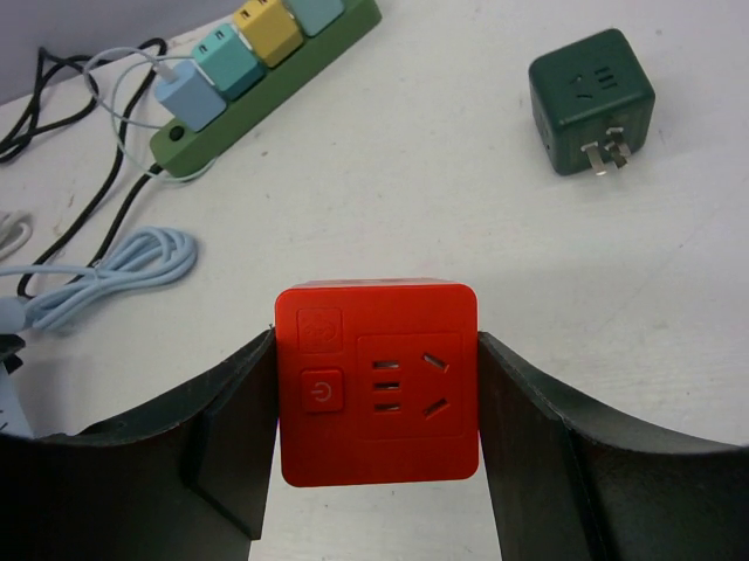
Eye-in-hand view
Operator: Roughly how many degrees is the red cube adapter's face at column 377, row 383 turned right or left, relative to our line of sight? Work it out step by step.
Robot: Normal (right, down, forward): [0.02, -0.01, -1.00]
Result: Right by 1°.
